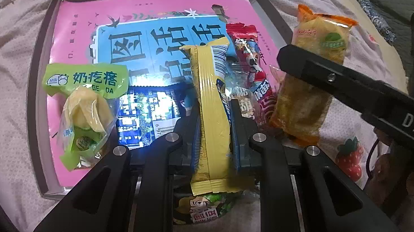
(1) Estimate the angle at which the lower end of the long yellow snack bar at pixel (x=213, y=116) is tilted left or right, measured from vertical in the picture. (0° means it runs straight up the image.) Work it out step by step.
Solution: Ends: lower (x=219, y=194); upper (x=208, y=37)
Result: Right by 4 deg.
